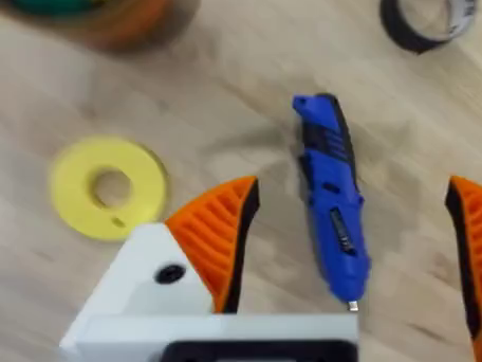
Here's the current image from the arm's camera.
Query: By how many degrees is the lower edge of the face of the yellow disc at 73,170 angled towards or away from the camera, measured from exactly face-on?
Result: 7 degrees away
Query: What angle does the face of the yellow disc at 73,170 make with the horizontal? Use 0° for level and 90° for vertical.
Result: 1 degree
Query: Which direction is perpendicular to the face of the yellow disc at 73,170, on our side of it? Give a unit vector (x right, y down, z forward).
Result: [-0.01, 0.14, -0.99]
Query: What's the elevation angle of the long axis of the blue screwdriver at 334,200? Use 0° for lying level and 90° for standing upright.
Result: 4 degrees
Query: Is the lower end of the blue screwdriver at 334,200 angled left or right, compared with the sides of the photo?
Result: right
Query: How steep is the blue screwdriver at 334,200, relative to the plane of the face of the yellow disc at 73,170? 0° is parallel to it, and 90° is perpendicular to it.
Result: 5 degrees
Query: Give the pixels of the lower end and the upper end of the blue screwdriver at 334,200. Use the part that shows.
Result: 350,311 and 318,93
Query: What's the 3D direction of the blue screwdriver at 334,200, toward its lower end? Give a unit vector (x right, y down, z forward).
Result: [0.16, 0.99, 0.06]
